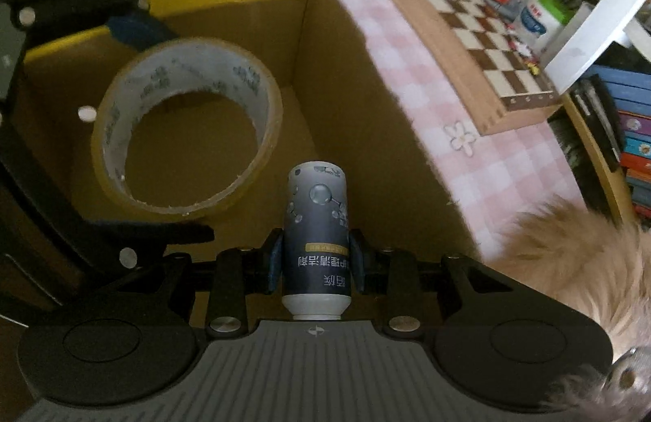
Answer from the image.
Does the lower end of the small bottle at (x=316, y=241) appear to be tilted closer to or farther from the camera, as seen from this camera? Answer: Closer to the camera.
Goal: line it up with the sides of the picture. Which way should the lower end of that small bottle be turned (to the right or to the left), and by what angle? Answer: Turn it to the left by 1 degree.
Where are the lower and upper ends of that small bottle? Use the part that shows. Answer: (x=317, y=320) and (x=315, y=161)
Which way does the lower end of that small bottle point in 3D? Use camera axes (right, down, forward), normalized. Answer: (0.02, 0.90, -0.44)
